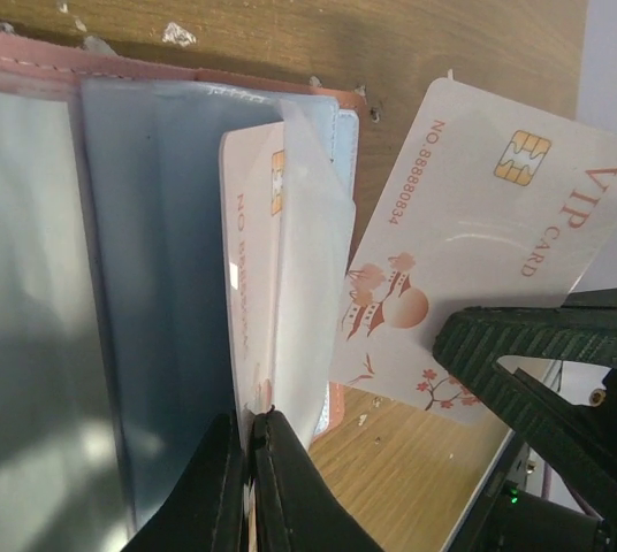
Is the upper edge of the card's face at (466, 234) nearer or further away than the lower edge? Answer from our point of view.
nearer
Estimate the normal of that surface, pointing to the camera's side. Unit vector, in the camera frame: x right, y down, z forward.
x=-0.11, y=0.28, z=-0.95
